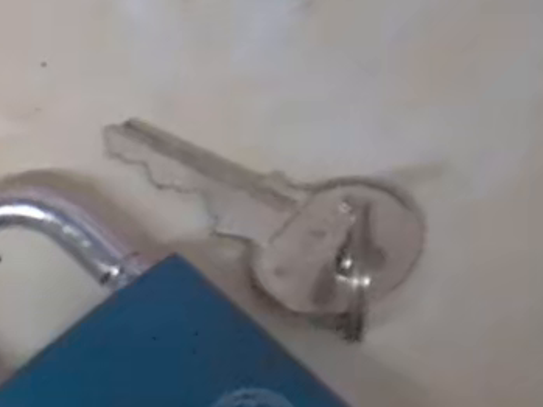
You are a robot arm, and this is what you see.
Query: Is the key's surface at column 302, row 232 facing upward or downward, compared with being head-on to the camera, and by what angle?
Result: upward by 25°
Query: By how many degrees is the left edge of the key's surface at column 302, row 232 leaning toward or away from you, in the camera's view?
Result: toward me by 5°
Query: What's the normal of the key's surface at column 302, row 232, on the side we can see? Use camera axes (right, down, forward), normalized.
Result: x=0.06, y=-0.44, z=-0.90
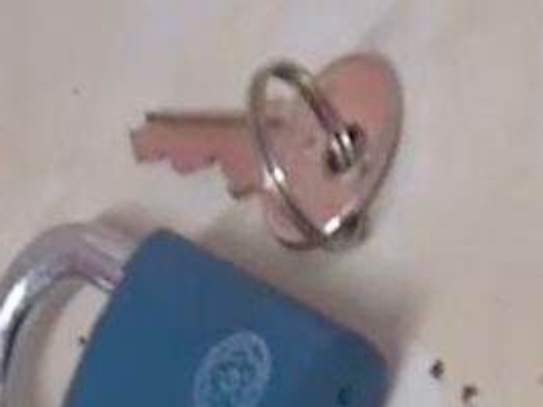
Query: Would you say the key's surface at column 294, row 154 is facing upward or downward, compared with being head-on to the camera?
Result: upward
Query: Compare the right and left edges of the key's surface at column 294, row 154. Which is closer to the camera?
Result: the right edge
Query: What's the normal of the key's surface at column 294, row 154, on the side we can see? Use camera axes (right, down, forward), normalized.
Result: x=-0.59, y=-0.51, z=-0.62
